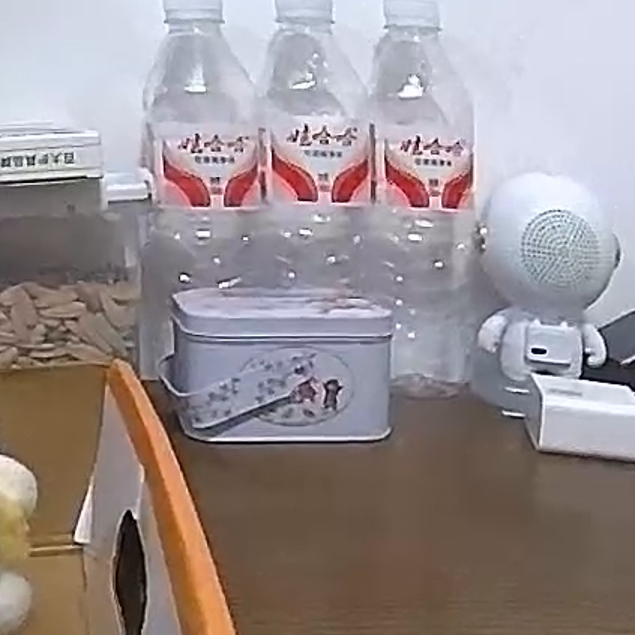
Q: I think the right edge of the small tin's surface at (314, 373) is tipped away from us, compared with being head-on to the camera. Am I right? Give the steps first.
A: Normal (right, down, forward): x=0.31, y=0.11, z=-0.94
Result: yes
